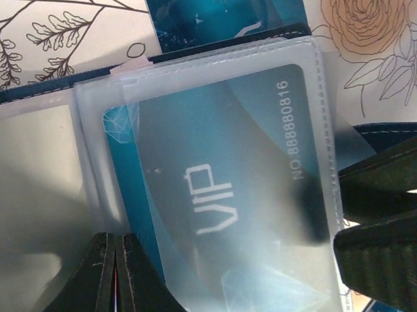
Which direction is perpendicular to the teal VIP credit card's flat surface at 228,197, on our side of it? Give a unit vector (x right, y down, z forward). [0.21, 0.23, -0.95]
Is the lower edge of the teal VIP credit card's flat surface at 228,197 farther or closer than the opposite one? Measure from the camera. farther
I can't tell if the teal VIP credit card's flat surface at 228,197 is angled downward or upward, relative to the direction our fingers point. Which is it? up
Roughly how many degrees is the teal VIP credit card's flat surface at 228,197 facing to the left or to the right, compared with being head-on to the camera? right by 16°
